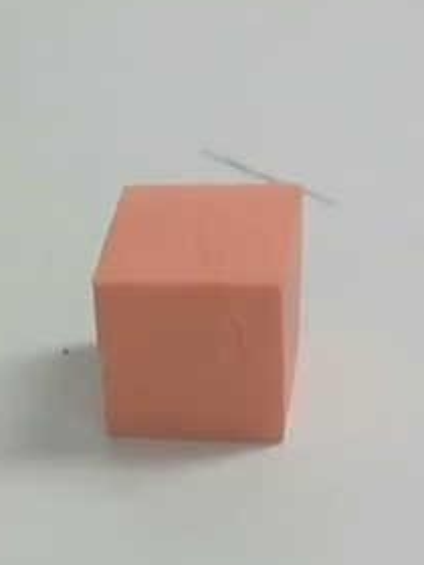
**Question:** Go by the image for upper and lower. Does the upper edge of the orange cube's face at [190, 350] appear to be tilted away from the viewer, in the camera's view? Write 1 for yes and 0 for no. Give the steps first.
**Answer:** Normal (right, down, forward): (-0.13, 0.59, -0.80)
Result: 0

